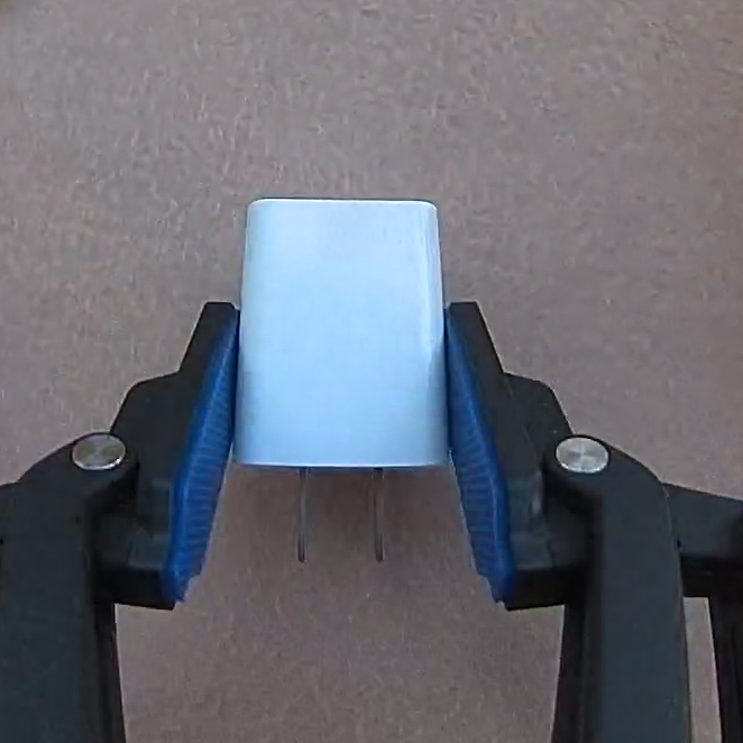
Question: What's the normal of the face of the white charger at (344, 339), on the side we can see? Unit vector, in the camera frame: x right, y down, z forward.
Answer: (0.09, -0.16, -0.98)

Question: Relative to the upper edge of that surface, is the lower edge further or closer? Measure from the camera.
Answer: Closer.

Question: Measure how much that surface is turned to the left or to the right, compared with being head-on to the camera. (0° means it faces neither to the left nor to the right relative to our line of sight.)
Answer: To the right by 3°.

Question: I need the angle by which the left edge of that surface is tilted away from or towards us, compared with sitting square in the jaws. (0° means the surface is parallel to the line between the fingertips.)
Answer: Towards us by 2°.

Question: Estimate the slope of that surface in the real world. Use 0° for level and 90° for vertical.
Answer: 10°.

